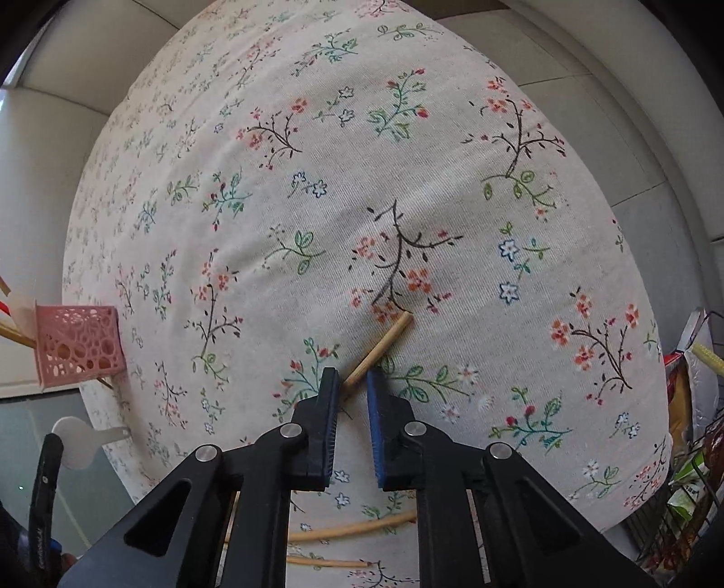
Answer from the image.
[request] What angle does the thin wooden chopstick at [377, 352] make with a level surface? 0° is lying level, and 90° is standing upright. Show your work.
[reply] Ends: upper [410, 313]; lower [343, 390]
Axis, lower to upper (right, down, forward): (0.61, -0.77, -0.17)
Up: (-0.29, -0.02, -0.96)
Result: 0 degrees
